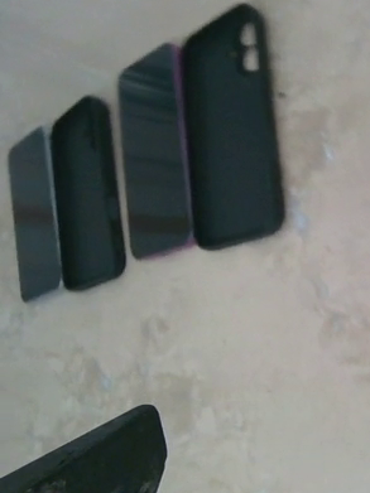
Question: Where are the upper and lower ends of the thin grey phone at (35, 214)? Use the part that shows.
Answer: (27, 126) and (43, 299)

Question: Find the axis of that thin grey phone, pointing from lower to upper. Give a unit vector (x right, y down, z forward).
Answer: (-0.11, -0.96, 0.24)

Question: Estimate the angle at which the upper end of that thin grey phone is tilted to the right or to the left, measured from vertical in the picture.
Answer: to the left by 5°

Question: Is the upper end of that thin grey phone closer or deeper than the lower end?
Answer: deeper

